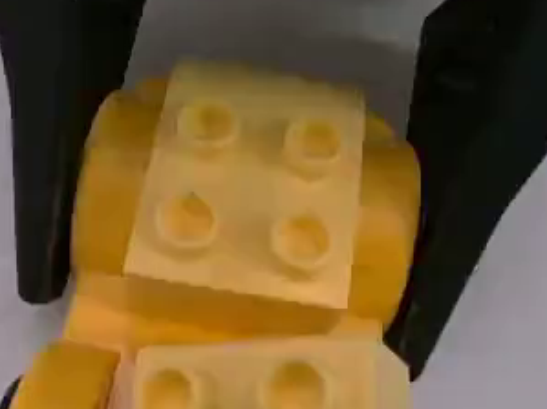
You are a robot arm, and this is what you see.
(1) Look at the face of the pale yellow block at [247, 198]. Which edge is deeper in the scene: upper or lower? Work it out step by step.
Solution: Normal (right, down, forward): [0.08, -0.40, -0.91]
Result: Upper.
